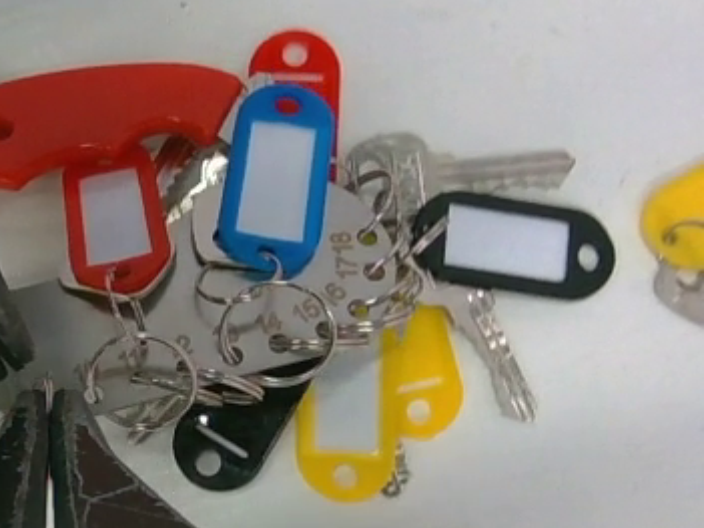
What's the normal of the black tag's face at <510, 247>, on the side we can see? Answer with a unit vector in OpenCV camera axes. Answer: [0.35, -0.14, -0.92]
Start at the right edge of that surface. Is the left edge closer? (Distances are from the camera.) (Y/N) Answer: Y
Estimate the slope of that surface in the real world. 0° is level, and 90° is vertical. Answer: 5 deg.
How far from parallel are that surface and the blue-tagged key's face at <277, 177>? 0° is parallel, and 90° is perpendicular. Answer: 13 deg.
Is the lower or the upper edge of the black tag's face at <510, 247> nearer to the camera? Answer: Lower.
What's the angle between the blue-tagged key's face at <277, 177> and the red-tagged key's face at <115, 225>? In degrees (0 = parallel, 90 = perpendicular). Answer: 8 deg.
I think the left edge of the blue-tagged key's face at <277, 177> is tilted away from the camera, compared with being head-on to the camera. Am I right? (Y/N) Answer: N
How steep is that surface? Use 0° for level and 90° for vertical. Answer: 12 deg.
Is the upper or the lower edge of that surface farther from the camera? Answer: Upper.
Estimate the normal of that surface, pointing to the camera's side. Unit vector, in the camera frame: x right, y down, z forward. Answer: [0.28, -0.34, -0.90]
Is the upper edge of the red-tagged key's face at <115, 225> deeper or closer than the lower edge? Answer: Deeper.
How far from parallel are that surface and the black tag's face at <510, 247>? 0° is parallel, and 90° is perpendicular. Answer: 13 deg.
